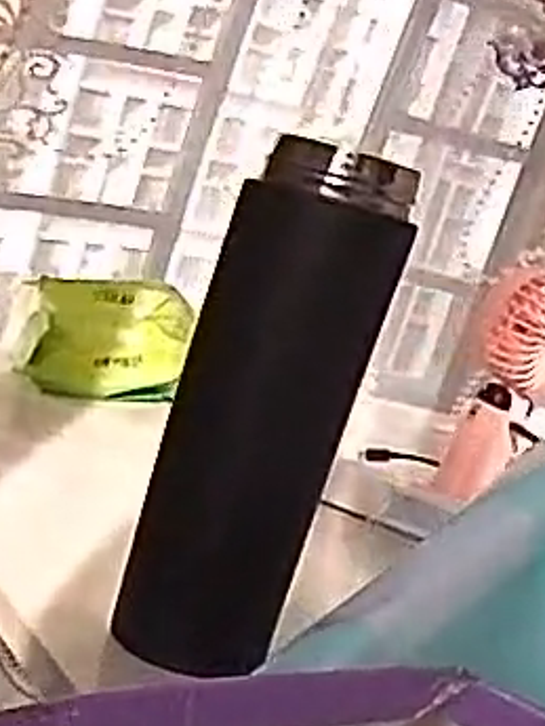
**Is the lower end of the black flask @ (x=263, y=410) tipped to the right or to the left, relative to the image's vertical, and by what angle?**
16 deg to the left

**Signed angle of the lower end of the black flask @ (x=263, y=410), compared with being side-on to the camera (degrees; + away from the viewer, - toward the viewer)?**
9

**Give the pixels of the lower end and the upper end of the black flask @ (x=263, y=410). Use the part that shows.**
(x=189, y=678) and (x=345, y=148)

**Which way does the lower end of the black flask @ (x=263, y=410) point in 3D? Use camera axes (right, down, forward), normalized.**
x=-0.26, y=0.96, z=0.11

